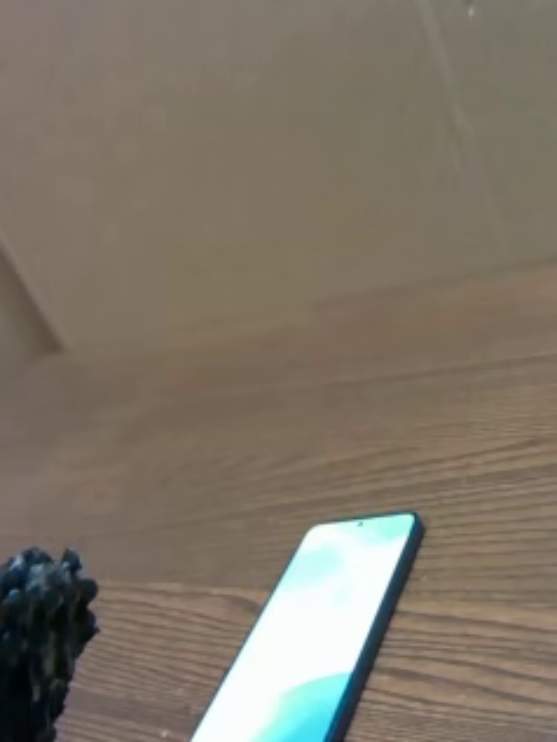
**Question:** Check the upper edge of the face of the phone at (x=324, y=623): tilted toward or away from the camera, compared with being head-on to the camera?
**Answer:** away

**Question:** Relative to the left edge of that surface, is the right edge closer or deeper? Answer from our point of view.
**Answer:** closer

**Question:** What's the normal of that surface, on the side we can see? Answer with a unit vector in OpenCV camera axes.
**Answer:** (-0.47, -0.81, -0.35)

